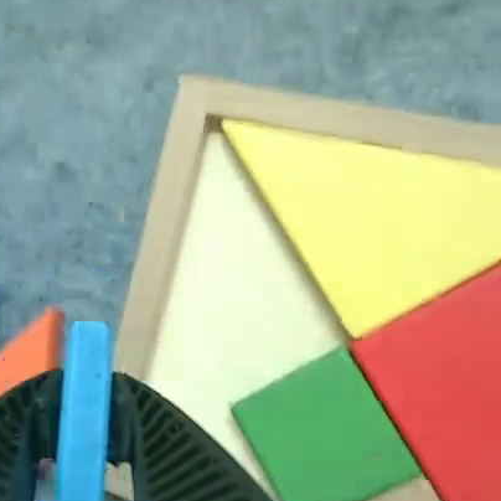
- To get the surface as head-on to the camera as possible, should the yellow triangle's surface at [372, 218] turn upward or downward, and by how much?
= turn it 9 deg downward
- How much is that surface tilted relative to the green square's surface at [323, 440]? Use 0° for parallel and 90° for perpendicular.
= 1 deg
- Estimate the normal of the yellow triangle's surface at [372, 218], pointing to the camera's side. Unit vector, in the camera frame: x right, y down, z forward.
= x=-0.09, y=-0.10, z=-0.99
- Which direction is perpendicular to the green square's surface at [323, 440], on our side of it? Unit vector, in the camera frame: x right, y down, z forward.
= x=-0.08, y=-0.09, z=-0.99
